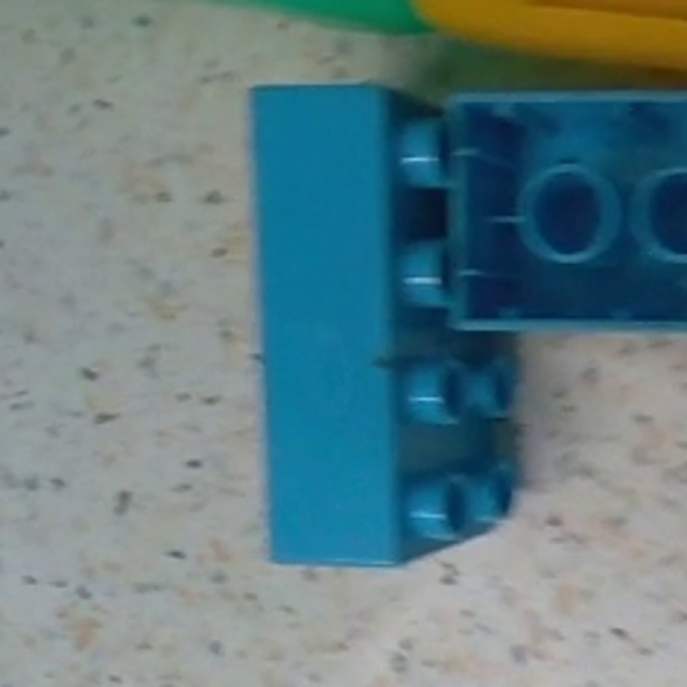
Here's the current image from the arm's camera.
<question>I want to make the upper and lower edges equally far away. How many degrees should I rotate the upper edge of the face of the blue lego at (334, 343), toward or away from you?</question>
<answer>0°</answer>
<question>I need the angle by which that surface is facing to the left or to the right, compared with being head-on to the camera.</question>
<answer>31° to the left</answer>
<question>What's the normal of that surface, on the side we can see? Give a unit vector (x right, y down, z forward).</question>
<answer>(-0.51, 0.00, -0.86)</answer>
